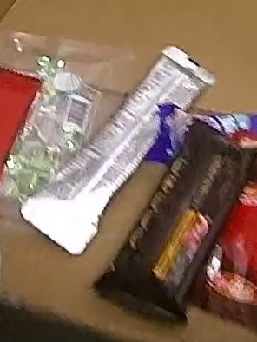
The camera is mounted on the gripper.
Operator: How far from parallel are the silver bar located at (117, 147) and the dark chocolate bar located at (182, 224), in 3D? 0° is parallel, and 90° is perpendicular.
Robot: 8 degrees
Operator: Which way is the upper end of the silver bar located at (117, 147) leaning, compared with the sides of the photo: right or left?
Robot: right
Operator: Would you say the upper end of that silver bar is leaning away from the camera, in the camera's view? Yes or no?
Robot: yes
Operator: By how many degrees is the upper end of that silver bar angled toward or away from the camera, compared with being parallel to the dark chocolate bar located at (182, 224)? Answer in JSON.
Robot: {"direction": "away", "degrees": 7}
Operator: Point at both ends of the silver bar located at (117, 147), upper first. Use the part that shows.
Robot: (188, 54) and (48, 239)
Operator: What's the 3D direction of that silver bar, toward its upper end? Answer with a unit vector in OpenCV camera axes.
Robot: (0.52, -0.71, 0.47)
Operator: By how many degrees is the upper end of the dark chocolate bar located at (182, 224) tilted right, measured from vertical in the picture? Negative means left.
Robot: 29
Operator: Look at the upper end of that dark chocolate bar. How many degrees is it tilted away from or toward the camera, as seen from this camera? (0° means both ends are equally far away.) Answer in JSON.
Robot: {"direction": "away", "degrees": 20}
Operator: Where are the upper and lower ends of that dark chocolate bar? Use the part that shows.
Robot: (230, 134) and (132, 313)
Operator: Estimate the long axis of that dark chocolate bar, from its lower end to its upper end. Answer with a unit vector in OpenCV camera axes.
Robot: (0.49, -0.79, 0.36)
